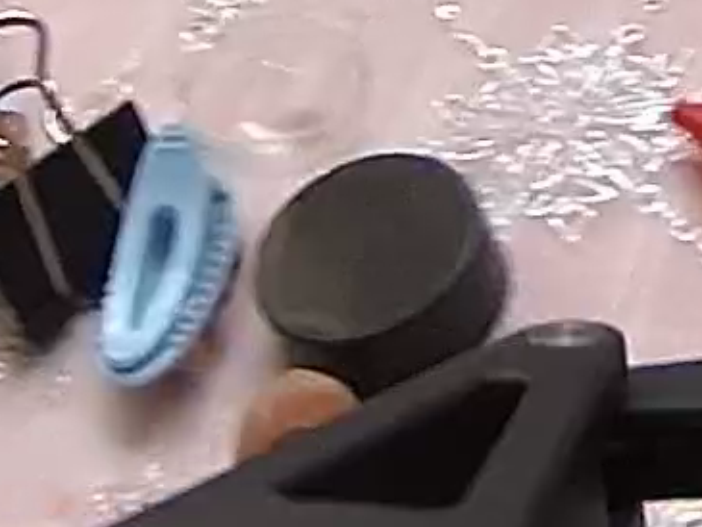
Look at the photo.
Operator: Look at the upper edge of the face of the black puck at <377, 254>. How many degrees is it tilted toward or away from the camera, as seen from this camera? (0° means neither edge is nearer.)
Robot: 46° away from the camera
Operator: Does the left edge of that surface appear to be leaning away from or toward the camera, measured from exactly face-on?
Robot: Away from the camera
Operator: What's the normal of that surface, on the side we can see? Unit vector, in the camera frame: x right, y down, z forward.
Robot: (-0.36, -0.67, -0.65)
